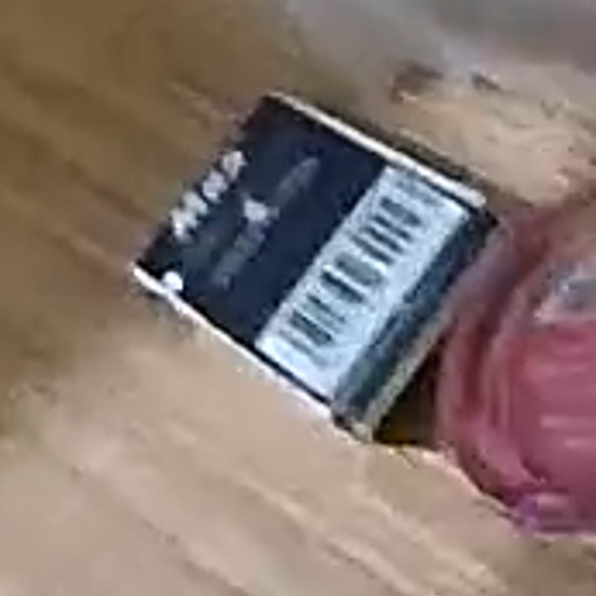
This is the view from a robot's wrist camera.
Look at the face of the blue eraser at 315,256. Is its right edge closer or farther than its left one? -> Closer
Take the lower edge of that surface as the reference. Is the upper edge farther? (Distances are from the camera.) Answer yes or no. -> Yes
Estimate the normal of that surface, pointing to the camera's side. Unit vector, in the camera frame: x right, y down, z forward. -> (-0.58, -0.57, -0.58)
